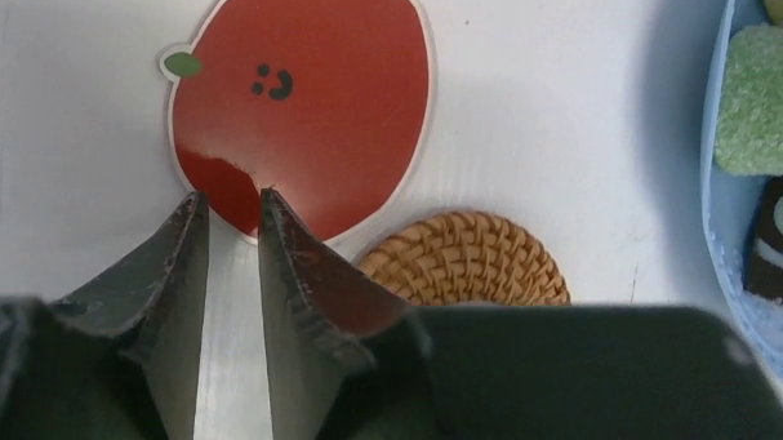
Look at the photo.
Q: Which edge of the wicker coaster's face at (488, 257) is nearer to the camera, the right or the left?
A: Left
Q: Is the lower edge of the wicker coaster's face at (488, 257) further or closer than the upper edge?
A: Further
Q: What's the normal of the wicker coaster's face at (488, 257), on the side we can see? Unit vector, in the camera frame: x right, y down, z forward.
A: x=0.56, y=0.19, z=-0.81
